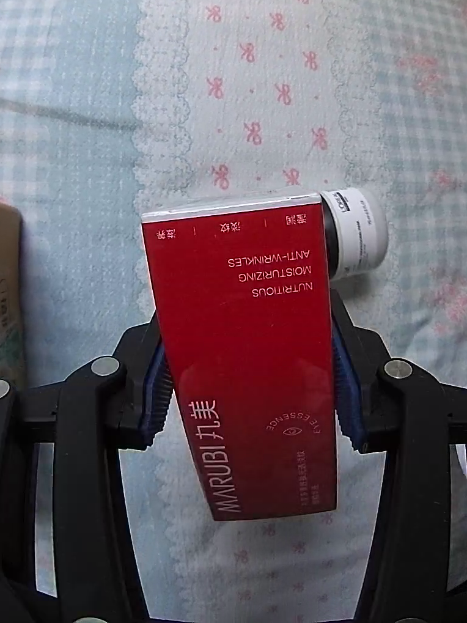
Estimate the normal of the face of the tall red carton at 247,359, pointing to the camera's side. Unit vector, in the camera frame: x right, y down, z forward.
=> x=-0.04, y=0.35, z=-0.94
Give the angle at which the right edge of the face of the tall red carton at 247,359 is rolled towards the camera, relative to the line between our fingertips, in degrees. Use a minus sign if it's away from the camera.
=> 0
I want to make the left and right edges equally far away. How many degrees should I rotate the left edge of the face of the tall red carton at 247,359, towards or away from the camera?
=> 0°
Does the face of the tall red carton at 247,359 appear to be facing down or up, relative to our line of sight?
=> down
